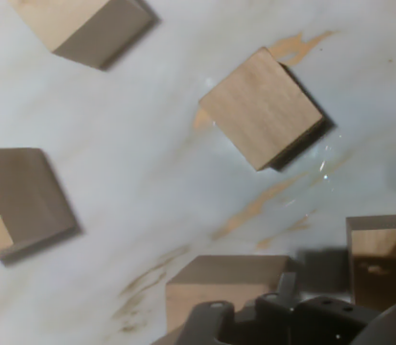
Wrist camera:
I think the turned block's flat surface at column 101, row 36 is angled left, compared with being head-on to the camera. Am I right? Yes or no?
No.
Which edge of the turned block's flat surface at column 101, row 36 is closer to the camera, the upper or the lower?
Upper.
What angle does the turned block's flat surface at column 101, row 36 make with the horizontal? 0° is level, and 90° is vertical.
89 degrees.
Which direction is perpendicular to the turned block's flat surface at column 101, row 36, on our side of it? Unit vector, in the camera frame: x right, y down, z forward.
x=0.63, y=0.76, z=-0.15
